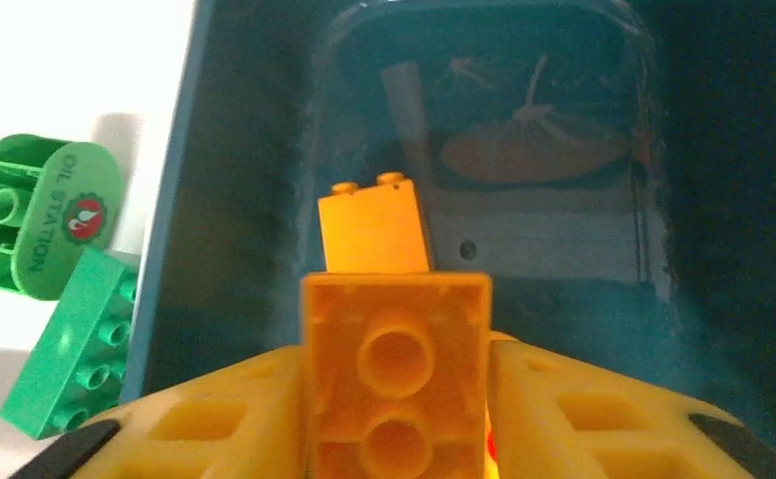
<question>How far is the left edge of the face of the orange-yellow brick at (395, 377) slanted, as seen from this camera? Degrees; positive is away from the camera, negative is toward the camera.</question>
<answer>-1</answer>
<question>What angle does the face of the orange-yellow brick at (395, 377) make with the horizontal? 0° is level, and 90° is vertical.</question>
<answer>20 deg</answer>
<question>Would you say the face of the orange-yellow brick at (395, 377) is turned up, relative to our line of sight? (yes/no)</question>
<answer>No</answer>
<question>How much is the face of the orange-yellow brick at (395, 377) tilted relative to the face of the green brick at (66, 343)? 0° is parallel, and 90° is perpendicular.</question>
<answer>20 deg</answer>
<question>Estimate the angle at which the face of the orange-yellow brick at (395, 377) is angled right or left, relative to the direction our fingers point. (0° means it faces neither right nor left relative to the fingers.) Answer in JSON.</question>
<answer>{"direction": "right", "degrees": 1}</answer>
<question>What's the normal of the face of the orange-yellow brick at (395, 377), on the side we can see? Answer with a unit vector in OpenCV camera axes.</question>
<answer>x=0.00, y=0.14, z=-0.99</answer>
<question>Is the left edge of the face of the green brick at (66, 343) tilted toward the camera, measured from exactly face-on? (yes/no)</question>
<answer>No</answer>
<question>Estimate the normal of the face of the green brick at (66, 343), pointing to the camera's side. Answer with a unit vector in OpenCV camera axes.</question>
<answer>x=-0.16, y=-0.16, z=-0.97</answer>
